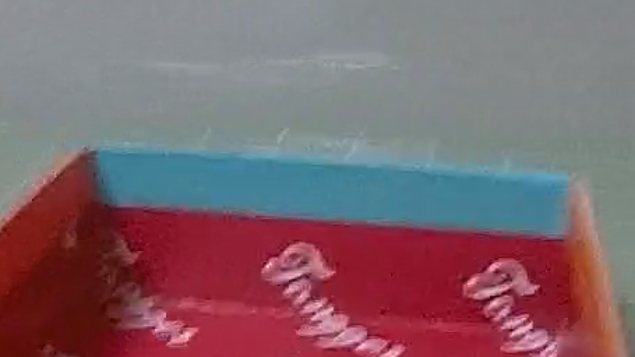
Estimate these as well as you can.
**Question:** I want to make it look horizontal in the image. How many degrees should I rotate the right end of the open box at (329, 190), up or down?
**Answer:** Turn it up by 4 deg

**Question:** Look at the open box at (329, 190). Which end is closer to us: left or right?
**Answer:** Right

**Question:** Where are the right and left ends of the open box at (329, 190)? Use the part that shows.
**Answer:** (569, 207) and (90, 174)

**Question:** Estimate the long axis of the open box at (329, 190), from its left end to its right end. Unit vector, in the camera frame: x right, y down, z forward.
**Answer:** (0.98, 0.07, -0.17)

